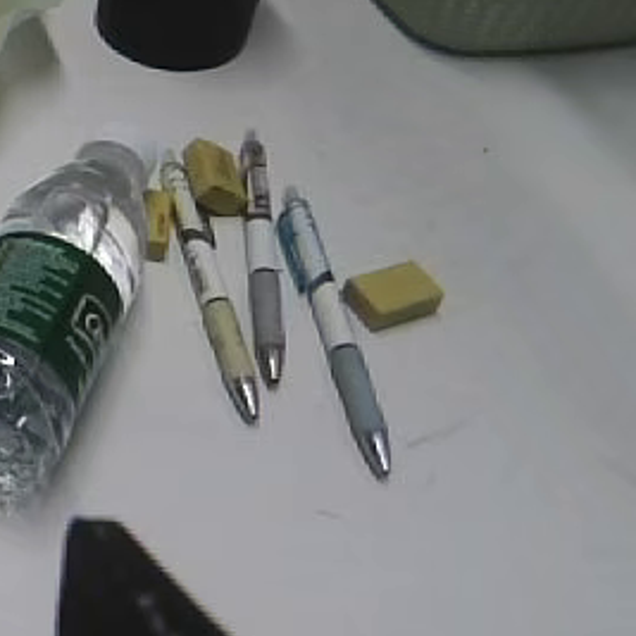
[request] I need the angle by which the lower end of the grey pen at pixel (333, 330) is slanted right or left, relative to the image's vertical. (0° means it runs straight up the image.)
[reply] Right by 20 degrees.
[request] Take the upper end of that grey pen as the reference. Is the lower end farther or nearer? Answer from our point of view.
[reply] Nearer.
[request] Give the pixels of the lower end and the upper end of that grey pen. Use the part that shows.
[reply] (387, 476) and (282, 189)
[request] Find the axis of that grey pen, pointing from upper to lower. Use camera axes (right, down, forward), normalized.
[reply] x=0.24, y=0.75, z=-0.62
